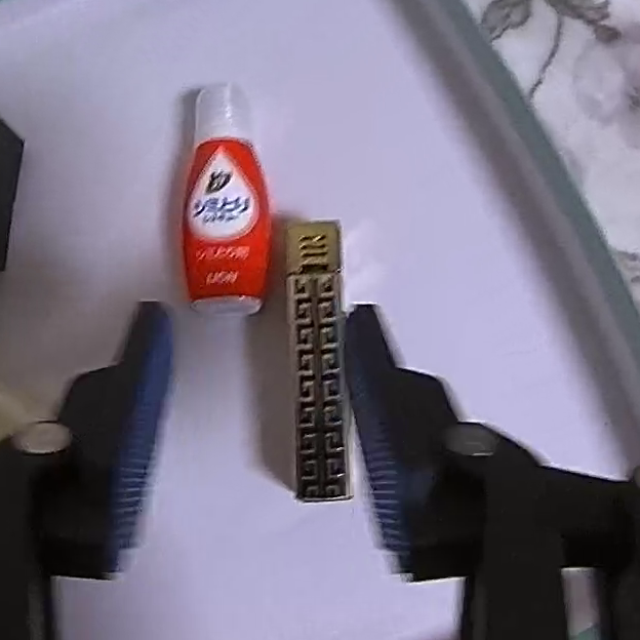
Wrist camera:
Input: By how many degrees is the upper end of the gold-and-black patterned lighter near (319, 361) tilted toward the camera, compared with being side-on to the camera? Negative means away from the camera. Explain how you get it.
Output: Ends: upper (312, 221); lower (324, 500)
Axis, lower to upper (right, down, forward): [-0.05, -0.98, 0.18]
Result: -7
